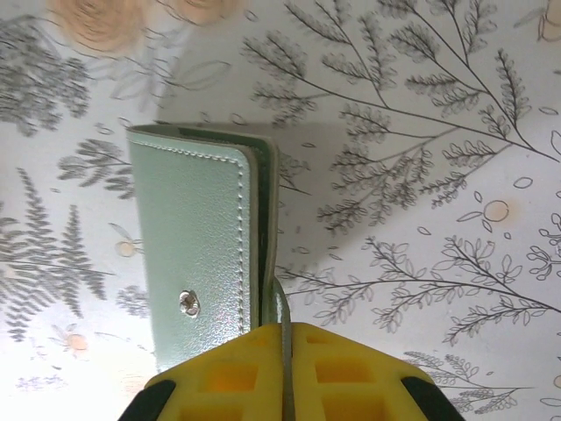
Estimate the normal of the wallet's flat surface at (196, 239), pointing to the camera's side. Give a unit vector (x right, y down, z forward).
[-0.58, 0.20, -0.79]
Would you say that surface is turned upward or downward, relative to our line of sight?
down
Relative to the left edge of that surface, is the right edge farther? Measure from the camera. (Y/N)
N
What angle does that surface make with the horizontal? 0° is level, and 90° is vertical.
28°
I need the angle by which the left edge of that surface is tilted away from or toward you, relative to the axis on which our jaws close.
35° away
